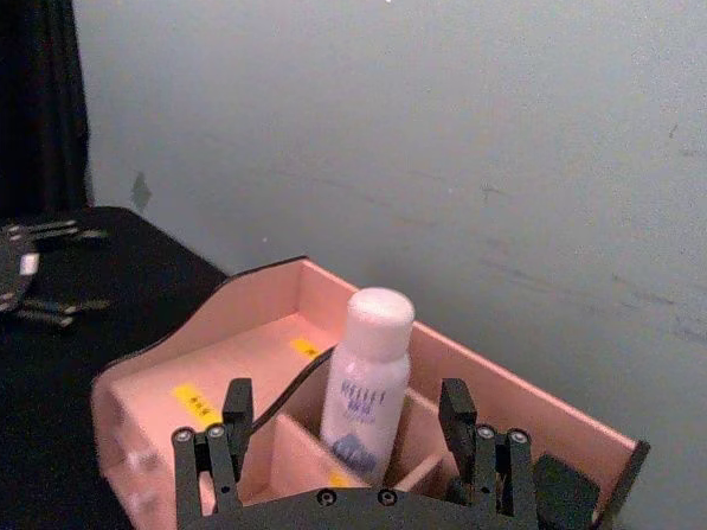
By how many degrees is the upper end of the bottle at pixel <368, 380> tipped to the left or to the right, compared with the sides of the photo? 9° to the right.
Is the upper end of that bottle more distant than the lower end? Nope.
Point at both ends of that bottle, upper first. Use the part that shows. <383, 288> and <351, 480>
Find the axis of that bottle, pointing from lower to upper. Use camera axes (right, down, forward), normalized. (0.13, -0.93, -0.34)
